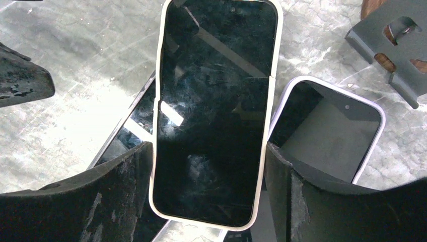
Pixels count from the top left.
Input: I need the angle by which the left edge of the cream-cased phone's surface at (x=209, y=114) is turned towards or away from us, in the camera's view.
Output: 7 degrees away
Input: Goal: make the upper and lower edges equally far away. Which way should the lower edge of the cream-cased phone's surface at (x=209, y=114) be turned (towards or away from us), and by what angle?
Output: turn it 6 degrees towards us
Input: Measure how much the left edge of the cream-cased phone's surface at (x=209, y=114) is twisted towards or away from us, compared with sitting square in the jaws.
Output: 5 degrees away
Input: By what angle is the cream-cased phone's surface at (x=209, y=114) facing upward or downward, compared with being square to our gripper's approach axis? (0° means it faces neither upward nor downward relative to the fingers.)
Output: 42 degrees up
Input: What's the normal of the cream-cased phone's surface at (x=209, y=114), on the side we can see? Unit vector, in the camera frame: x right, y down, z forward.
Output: x=-0.11, y=0.13, z=-0.98
